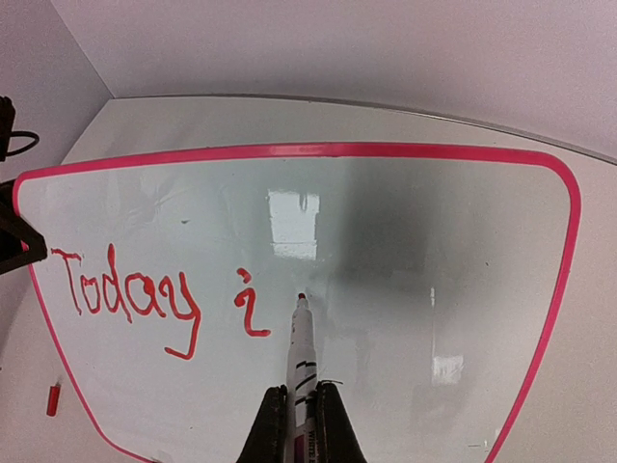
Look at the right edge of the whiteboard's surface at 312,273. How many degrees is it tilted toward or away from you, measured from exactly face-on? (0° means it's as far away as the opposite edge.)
11° toward me.
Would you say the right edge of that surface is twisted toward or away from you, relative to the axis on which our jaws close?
Toward me.
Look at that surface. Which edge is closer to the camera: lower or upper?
The upper edge.
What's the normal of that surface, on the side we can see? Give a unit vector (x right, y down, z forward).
x=-0.18, y=0.29, z=-0.94
